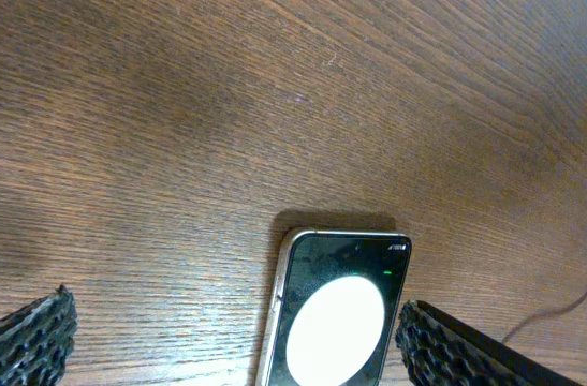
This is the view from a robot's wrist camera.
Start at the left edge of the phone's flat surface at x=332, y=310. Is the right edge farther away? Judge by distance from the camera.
yes
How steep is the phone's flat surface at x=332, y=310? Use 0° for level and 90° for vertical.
3 degrees
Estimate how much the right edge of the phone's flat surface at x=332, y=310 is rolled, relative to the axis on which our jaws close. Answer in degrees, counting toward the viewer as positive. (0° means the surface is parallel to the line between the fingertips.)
-24
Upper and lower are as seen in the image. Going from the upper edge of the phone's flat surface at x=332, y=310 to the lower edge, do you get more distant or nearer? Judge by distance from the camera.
more distant
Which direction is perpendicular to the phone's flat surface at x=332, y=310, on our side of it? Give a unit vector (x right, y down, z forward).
(0.53, 0.18, -0.83)
